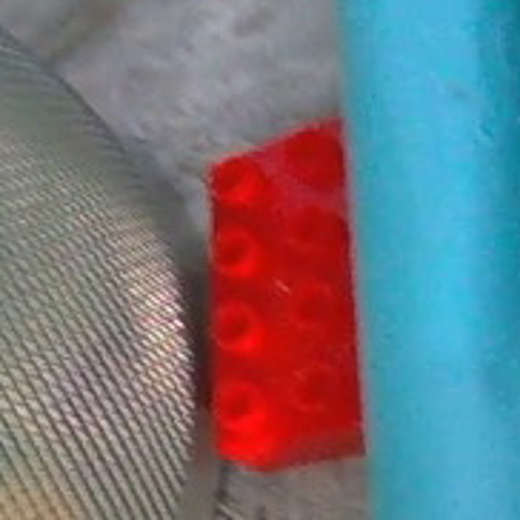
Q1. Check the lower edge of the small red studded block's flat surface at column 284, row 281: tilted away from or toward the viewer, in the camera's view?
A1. Toward the viewer.

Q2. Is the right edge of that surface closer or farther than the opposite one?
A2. Closer.

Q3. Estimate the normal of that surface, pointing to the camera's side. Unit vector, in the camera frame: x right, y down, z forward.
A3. [-0.46, -0.31, -0.83]

